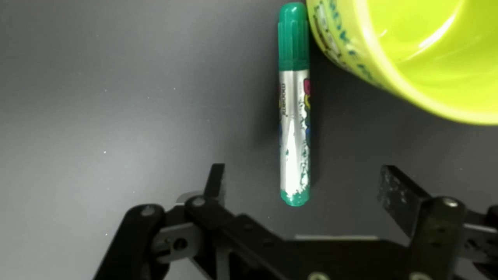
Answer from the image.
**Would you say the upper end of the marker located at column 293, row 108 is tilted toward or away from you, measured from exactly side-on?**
toward me

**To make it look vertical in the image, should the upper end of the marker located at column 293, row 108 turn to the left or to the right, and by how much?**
turn it 1° to the right

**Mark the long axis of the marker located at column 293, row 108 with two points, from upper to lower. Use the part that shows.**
column 291, row 2 and column 296, row 206

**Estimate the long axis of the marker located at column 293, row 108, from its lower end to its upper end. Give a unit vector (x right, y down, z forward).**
[-0.07, -0.95, -0.32]

